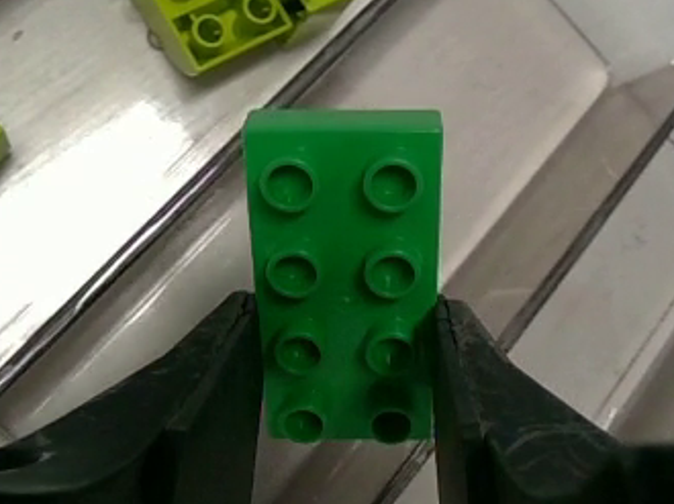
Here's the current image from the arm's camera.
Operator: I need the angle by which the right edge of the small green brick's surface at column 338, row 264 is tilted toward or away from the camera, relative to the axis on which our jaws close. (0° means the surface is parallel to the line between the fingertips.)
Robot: Away from the camera by 1°
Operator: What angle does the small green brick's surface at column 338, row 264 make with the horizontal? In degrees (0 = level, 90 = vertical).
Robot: 36°
